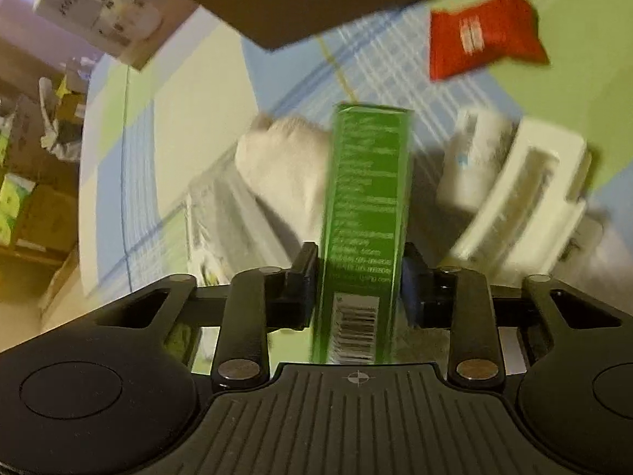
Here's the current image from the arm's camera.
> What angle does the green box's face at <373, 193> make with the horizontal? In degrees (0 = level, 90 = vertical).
32°.
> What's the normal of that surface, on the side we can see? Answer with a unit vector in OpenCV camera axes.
[-0.12, -0.05, -0.99]
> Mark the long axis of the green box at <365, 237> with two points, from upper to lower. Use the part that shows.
<379, 106> and <350, 366>
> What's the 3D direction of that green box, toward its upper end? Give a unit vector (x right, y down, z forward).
[0.12, -0.99, 0.00]
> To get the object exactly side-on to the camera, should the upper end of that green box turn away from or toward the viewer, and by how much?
Turn it 1° toward the viewer.
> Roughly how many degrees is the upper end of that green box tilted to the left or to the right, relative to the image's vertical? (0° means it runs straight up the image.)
6° to the right.
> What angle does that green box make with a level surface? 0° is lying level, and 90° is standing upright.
6°.
